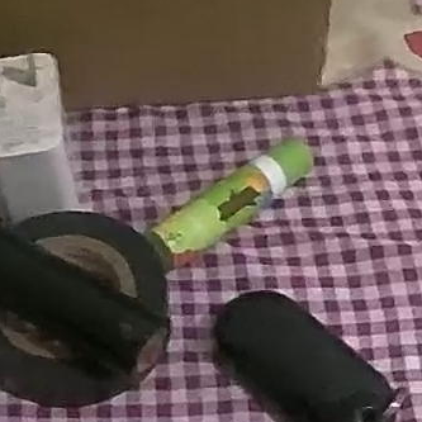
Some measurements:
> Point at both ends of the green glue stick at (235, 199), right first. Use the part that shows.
(308, 146) and (161, 251)
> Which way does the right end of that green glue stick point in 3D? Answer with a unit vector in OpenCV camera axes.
[0.76, -0.54, 0.35]
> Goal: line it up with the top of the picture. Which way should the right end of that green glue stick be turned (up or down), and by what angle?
Turn it 36 degrees down.
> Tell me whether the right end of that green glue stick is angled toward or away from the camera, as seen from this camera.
Away from the camera.
